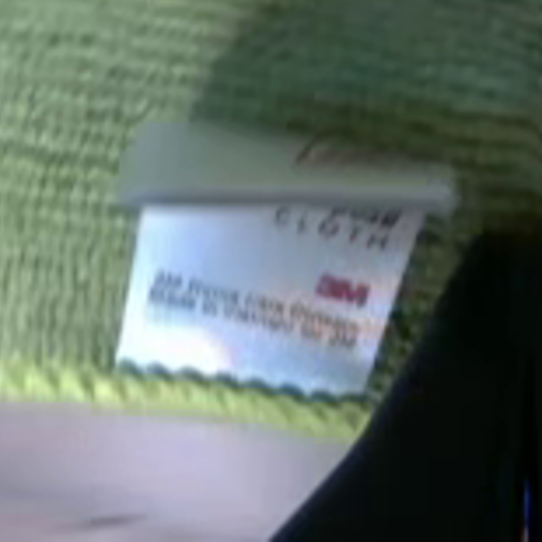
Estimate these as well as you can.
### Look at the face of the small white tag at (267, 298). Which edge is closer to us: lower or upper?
Upper.

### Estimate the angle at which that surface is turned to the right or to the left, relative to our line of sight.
Left by 9°.

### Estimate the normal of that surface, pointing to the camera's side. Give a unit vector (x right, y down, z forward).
(-0.12, 0.61, -0.78)

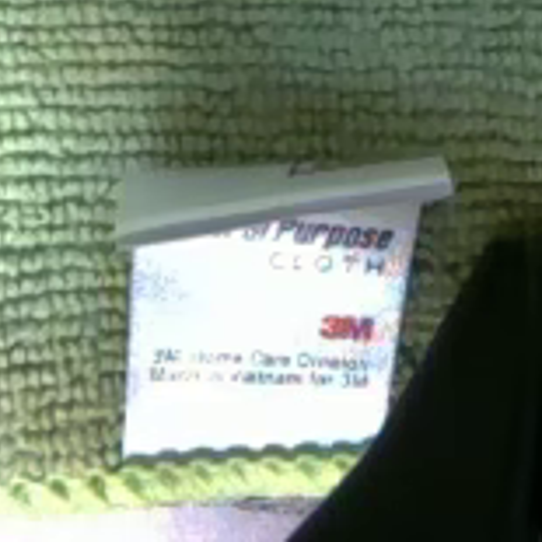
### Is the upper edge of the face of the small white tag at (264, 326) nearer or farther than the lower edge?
Nearer.

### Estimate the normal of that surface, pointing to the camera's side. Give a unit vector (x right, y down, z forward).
(-0.06, 0.54, -0.84)

